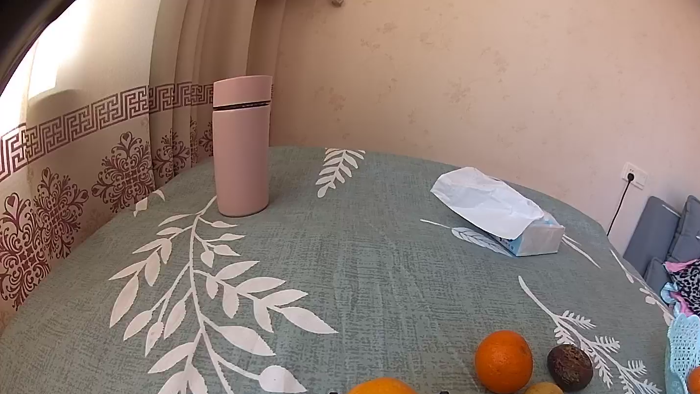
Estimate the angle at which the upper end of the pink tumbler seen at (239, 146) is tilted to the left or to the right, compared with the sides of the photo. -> left by 3°
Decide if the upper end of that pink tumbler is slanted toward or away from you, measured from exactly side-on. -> toward
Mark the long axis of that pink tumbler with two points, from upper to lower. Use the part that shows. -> (239, 76) and (246, 216)
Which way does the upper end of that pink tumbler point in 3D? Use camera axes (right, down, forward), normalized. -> x=0.06, y=-0.92, z=-0.38
